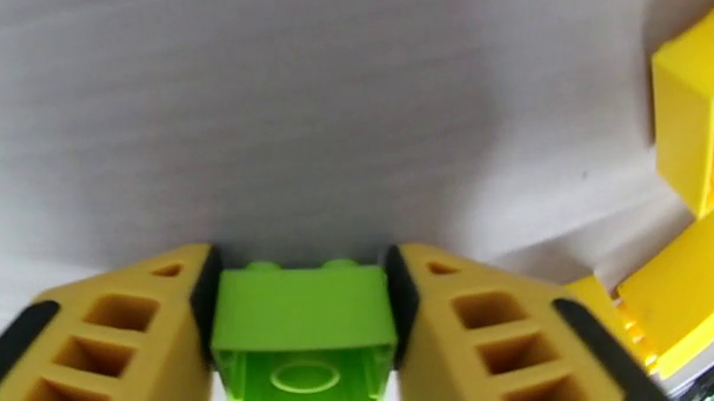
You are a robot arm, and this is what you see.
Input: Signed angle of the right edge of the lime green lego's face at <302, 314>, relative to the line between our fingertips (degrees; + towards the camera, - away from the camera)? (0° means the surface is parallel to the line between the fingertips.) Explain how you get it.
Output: Normal (right, down, forward): (0.05, -0.70, -0.71)
Line between the fingertips: (0.99, -0.02, 0.15)
Result: 2
